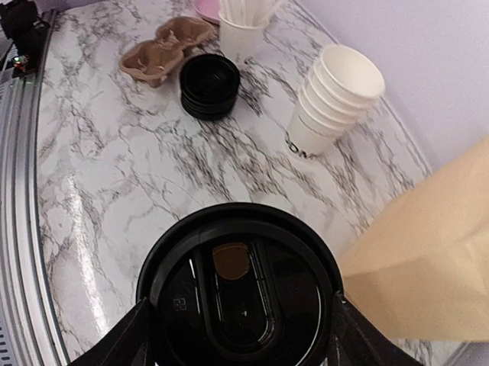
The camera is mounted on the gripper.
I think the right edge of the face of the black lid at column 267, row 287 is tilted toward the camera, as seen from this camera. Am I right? no
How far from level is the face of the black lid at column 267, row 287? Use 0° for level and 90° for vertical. 7 deg
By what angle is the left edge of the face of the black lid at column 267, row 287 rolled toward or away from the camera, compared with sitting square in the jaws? 3 deg toward
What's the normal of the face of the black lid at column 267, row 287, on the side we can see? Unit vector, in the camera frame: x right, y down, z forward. (0.07, -0.37, -0.92)
